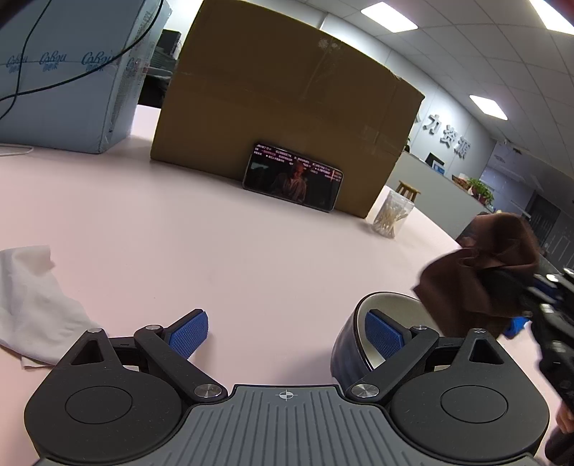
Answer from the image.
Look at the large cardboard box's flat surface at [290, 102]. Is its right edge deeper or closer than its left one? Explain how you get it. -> Normal (right, down, forward): [0.20, 0.49, -0.85]
Result: deeper
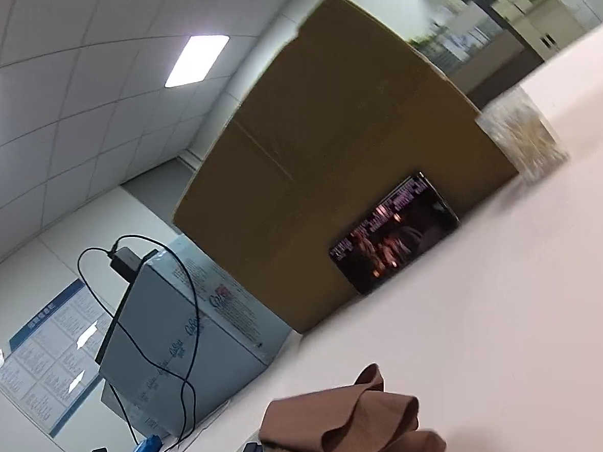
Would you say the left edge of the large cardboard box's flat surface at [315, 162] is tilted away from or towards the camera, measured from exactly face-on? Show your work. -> Normal (right, down, forward): [-0.38, 0.37, -0.84]
Result: away
